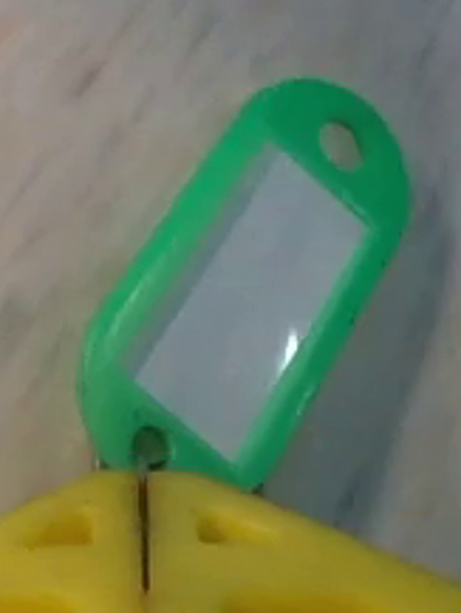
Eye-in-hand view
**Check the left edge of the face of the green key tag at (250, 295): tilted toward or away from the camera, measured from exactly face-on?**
Toward

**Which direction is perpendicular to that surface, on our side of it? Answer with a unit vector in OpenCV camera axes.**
x=0.46, y=-0.05, z=-0.89

